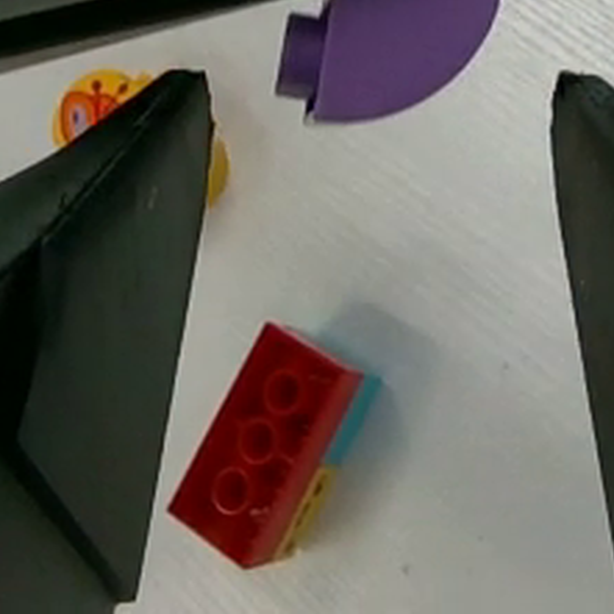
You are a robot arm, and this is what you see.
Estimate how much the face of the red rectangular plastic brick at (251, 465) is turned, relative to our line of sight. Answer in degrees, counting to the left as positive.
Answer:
24
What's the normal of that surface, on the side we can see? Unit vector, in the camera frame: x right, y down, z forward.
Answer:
(-0.37, -0.14, -0.92)
